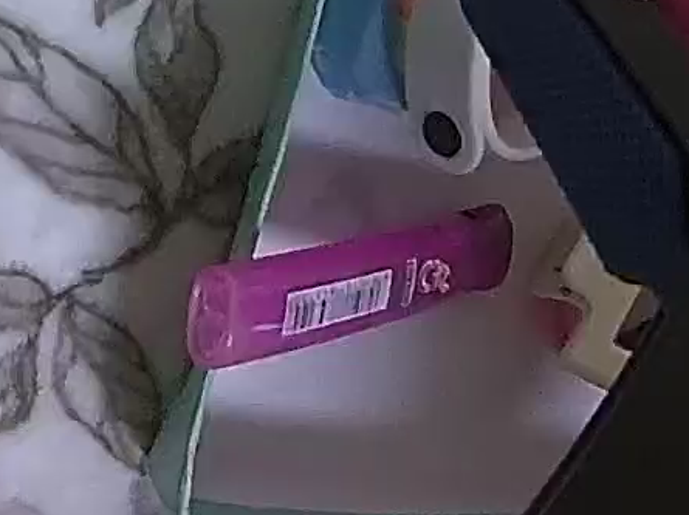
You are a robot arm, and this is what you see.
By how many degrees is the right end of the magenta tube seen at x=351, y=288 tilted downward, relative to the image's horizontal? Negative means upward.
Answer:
-15
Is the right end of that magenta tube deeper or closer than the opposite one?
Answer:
Deeper.
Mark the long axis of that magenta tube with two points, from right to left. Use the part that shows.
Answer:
x=514, y=236 and x=183, y=325
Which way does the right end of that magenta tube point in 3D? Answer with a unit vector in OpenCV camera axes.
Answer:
(0.70, -0.15, 0.69)
